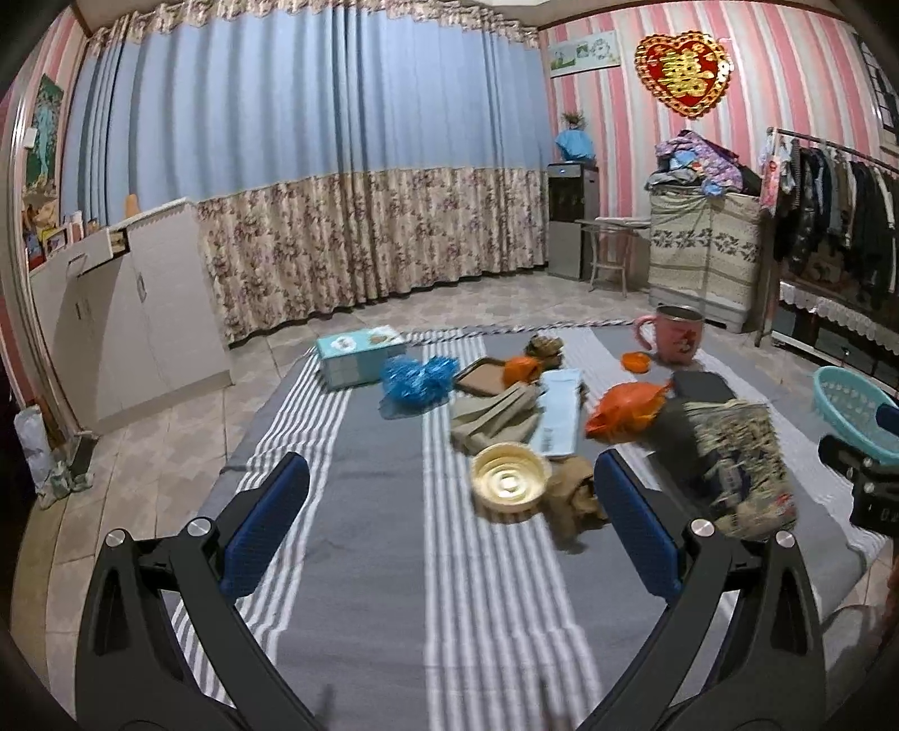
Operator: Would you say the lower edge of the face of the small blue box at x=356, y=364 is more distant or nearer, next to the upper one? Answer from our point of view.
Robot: More distant
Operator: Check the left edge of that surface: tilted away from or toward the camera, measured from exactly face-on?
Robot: Toward the camera
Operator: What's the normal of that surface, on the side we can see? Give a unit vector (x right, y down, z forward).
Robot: x=0.45, y=0.29, z=-0.85
